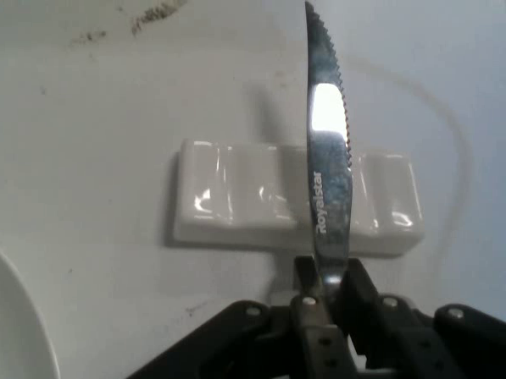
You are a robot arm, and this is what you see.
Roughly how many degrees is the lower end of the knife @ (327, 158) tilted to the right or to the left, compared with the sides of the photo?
Right by 3 degrees
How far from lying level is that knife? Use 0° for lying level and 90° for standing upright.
10 degrees
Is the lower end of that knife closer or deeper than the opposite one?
Closer
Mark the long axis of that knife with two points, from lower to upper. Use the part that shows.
(334, 307) and (321, 0)
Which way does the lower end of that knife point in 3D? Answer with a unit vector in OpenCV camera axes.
(0.02, 0.98, -0.21)
